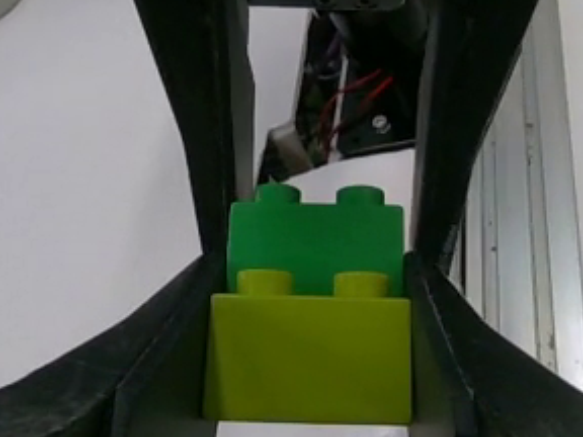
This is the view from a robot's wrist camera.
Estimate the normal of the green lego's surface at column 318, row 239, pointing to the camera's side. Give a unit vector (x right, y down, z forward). (-0.02, -0.39, -0.92)
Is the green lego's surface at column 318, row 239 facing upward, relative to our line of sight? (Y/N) Y
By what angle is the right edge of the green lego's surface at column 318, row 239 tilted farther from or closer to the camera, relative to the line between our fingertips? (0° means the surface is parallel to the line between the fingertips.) farther by 3°
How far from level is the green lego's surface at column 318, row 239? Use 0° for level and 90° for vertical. 28°
